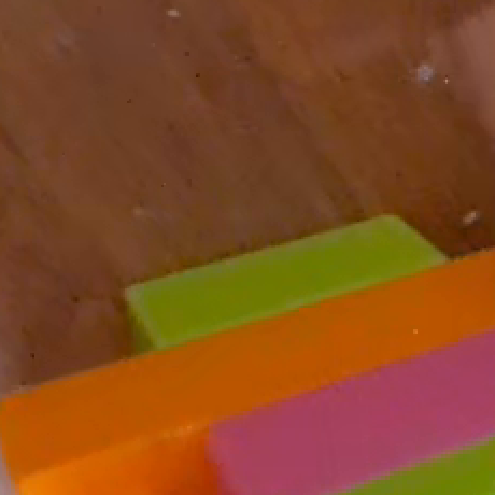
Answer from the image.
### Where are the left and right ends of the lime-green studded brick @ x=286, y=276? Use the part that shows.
x=130, y=322 and x=435, y=232

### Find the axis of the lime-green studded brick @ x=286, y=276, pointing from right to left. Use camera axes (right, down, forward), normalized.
(-0.96, 0.27, -0.12)

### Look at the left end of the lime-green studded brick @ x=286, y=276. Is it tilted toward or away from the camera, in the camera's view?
toward

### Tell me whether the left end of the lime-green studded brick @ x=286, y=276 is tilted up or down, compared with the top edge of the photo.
down

